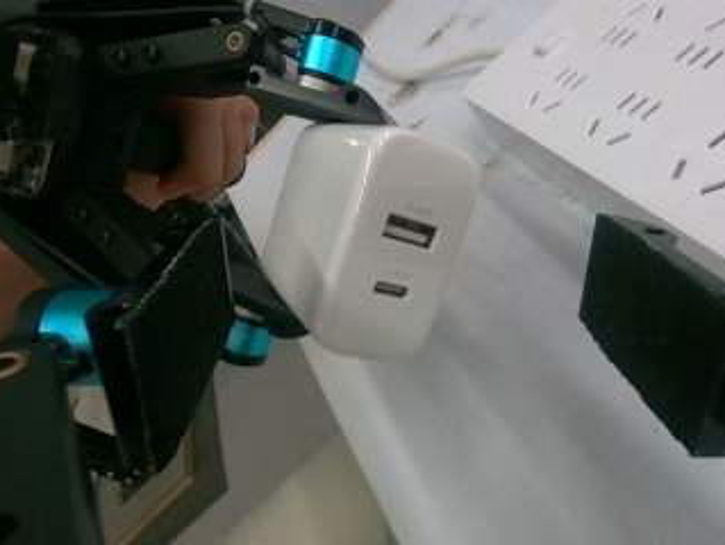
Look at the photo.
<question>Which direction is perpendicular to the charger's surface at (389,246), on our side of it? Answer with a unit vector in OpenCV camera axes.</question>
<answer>(0.20, 0.29, -0.93)</answer>
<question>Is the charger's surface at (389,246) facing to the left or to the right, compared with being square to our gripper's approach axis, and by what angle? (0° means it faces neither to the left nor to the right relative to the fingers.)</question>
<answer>to the right by 12 degrees</answer>
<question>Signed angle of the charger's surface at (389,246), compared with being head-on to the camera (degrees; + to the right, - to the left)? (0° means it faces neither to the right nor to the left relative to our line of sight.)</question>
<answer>15</answer>
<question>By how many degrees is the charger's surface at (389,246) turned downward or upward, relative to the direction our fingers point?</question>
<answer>upward by 1 degree</answer>
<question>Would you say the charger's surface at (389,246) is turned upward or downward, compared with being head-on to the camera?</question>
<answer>downward</answer>
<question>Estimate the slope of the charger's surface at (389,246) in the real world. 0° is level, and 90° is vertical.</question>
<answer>76 degrees</answer>
